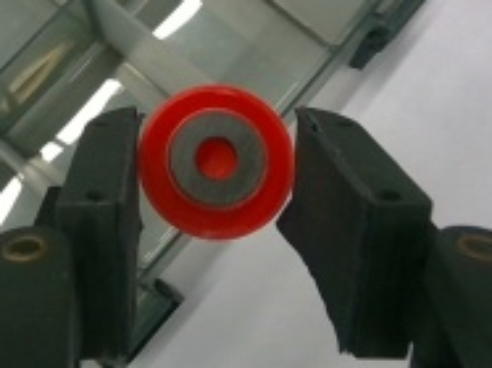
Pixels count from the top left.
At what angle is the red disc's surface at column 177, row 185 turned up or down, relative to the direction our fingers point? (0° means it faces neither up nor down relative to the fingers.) Up by 10 degrees.
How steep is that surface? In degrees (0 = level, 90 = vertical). 20 degrees.
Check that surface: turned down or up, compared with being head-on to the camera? Down.
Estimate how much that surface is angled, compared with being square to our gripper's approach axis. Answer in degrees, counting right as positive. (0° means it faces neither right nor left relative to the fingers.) -4
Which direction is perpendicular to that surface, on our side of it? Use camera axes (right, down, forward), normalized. (0.05, 0.24, -0.97)
